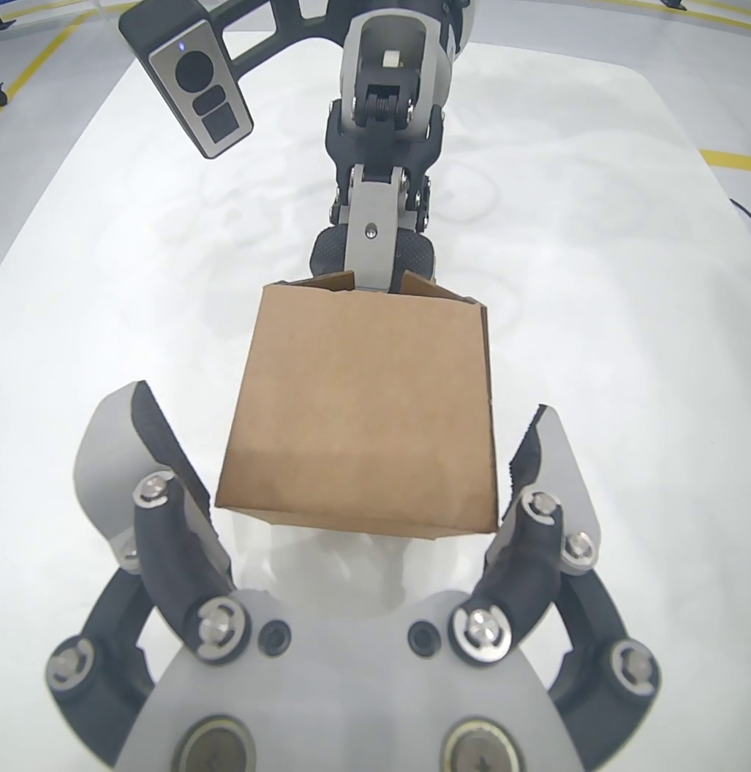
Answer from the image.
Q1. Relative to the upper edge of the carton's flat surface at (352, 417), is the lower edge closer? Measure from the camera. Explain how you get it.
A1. Normal (right, down, forward): (0.05, -0.38, -0.93)
Result: Yep.

